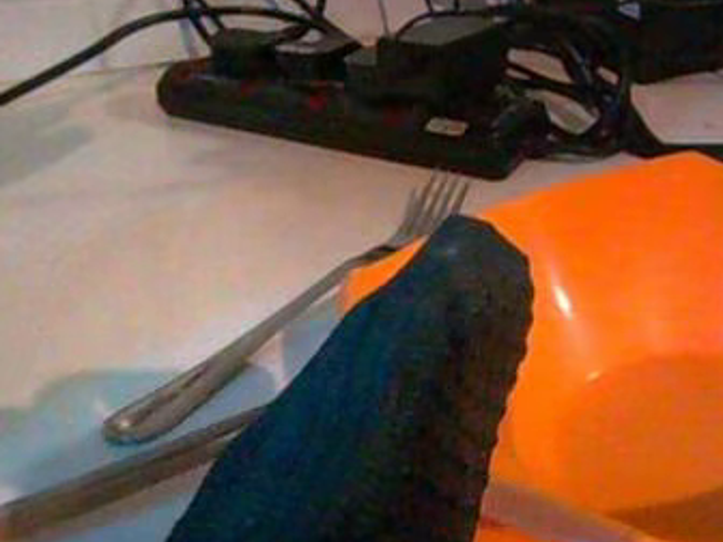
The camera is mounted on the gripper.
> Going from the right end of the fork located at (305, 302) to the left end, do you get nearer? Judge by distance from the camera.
Yep
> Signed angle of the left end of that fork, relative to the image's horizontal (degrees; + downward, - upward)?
37
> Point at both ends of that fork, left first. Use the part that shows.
(112, 446) and (466, 182)
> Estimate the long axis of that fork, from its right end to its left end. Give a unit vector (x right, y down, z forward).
(-0.56, 0.45, -0.69)
